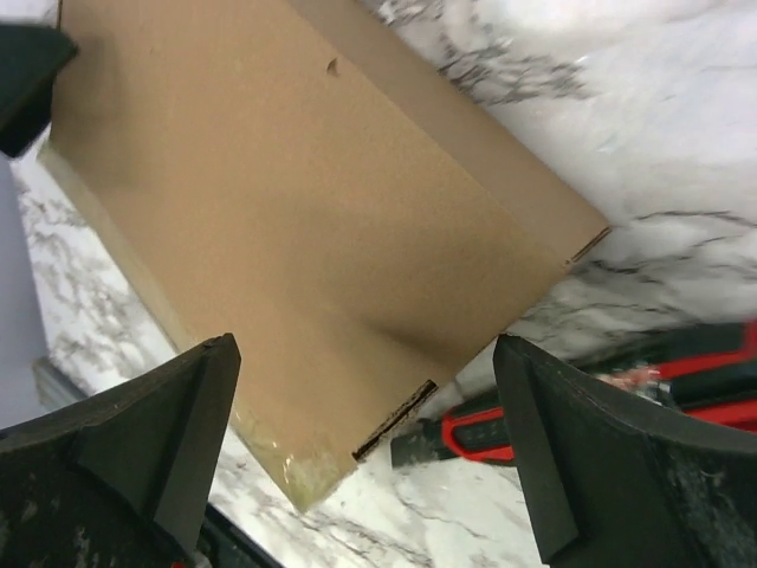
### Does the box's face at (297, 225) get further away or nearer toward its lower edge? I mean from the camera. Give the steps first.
Normal (right, down, forward): (-0.58, 0.24, -0.78)
Result: Further away

